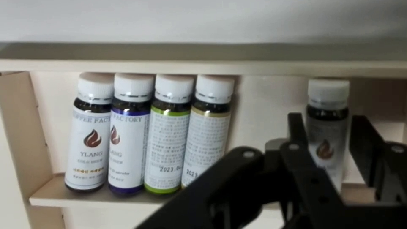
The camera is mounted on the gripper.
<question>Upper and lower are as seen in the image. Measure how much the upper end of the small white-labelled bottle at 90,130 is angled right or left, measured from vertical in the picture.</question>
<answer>Right by 7 degrees</answer>
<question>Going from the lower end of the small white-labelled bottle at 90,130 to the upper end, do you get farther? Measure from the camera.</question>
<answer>No</answer>
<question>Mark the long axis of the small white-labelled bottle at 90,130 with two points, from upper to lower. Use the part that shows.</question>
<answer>97,72 and 83,192</answer>
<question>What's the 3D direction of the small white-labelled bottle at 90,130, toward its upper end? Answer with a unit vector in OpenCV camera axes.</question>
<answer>x=0.18, y=-0.92, z=-0.33</answer>
